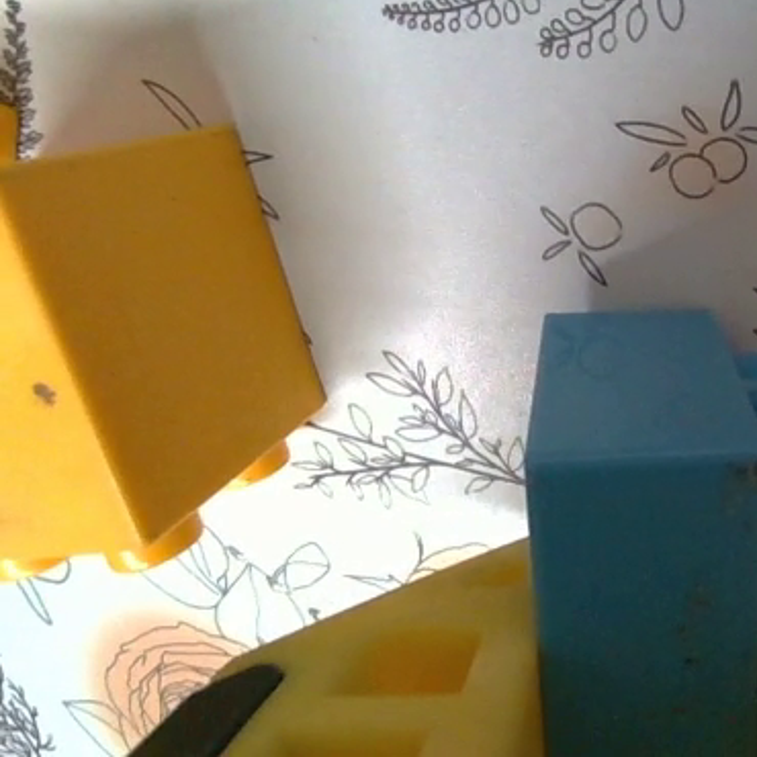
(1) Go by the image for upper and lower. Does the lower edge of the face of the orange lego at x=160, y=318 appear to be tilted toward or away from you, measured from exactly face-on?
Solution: Toward me
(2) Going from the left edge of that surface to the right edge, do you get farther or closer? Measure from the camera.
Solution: Farther
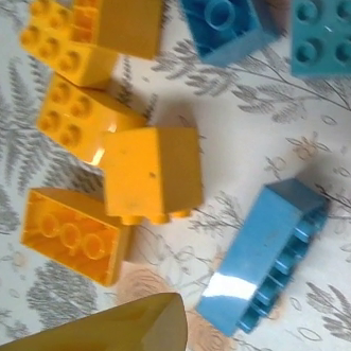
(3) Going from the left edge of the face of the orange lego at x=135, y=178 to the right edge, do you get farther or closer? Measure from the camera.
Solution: Closer
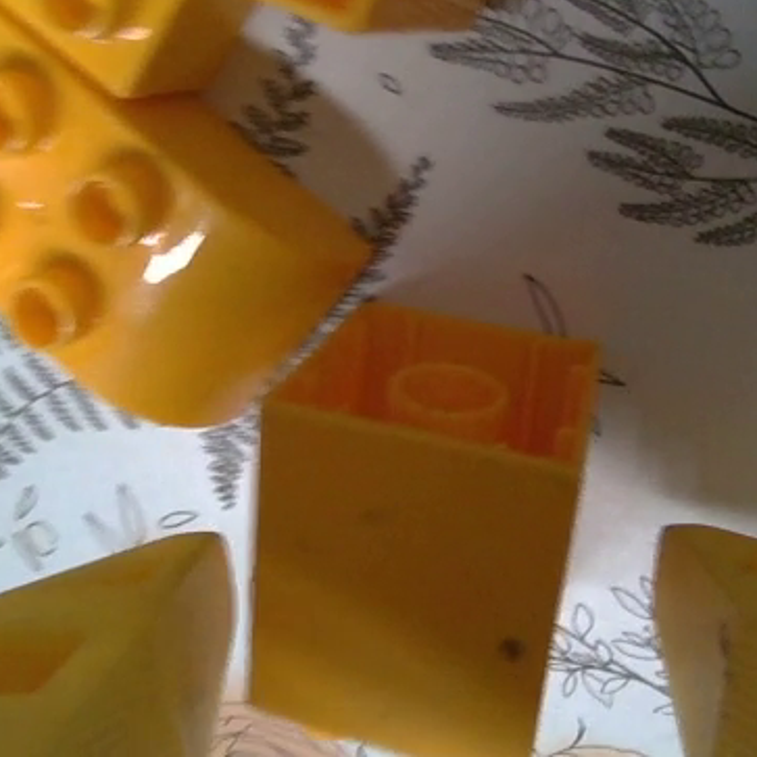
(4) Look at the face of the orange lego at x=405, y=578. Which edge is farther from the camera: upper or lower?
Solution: The lower edge
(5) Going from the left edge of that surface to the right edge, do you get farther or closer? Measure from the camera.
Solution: Closer
